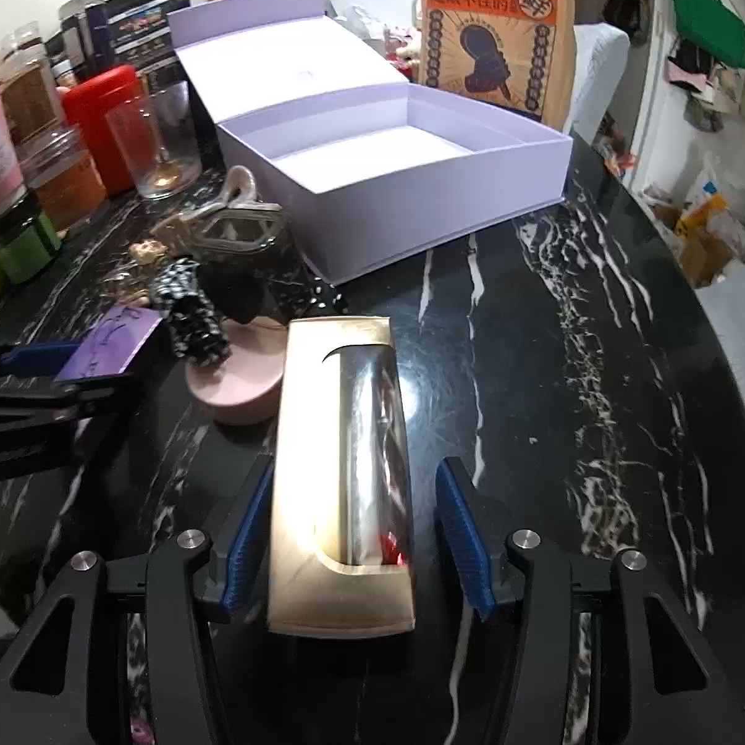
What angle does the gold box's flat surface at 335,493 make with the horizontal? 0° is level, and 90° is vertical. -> 3°.
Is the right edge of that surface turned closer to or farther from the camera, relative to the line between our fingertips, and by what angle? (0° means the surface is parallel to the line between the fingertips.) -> 2° closer to the camera.
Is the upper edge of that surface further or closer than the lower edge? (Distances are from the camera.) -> Further.
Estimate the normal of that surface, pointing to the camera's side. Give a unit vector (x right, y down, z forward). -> [-0.01, -0.55, -0.84]
